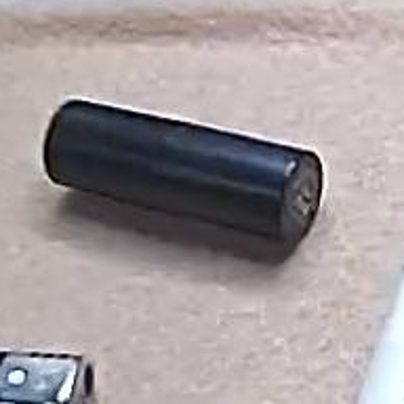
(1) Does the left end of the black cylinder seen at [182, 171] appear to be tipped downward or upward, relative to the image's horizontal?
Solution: Up
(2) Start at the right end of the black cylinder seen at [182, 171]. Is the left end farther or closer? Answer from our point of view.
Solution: Farther
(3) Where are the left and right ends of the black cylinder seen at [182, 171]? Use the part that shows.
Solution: [46, 136] and [318, 207]
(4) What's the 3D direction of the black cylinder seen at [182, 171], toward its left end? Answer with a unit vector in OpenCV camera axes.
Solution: [-0.86, -0.23, 0.46]
